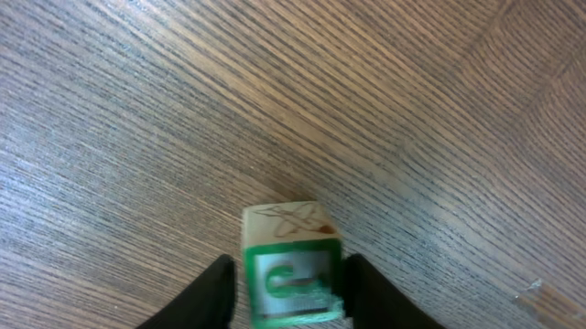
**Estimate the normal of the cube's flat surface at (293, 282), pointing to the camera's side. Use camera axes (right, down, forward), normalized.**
[0.08, 0.08, -0.99]

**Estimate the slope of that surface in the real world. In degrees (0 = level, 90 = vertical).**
9 degrees

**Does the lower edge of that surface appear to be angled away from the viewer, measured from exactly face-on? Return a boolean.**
true

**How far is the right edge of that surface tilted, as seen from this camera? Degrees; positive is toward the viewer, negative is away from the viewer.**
-5

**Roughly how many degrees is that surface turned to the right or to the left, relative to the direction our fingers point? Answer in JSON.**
{"direction": "right", "degrees": 5}

